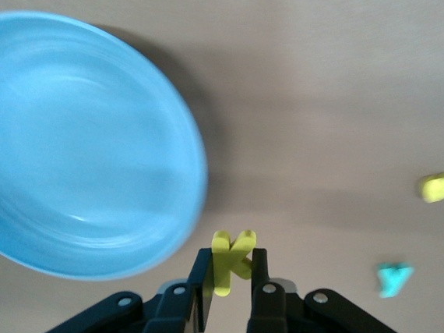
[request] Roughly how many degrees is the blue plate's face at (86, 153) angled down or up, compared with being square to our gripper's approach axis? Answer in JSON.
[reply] {"direction": "down", "degrees": 15}
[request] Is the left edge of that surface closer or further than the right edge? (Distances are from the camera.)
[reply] Further
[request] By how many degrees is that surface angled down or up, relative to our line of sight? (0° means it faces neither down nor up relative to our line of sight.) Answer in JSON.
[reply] {"direction": "down", "degrees": 23}
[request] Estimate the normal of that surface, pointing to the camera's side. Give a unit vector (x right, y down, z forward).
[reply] [-0.12, 0.39, -0.91]
